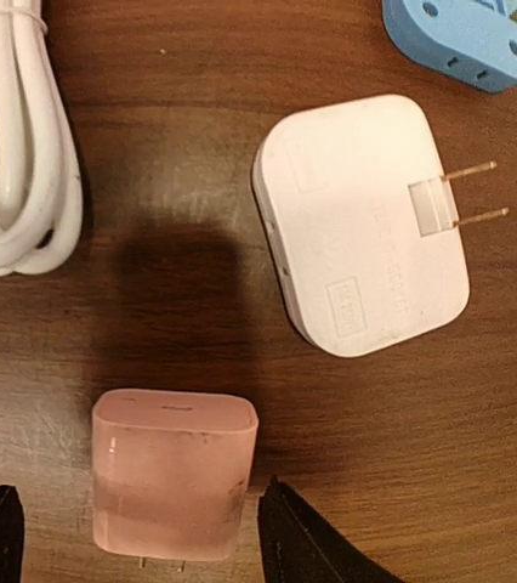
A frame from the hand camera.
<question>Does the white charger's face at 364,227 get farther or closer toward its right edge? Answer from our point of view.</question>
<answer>Farther.</answer>
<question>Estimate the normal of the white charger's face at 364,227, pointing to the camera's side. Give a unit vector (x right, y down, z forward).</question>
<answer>x=0.14, y=0.09, z=-0.99</answer>
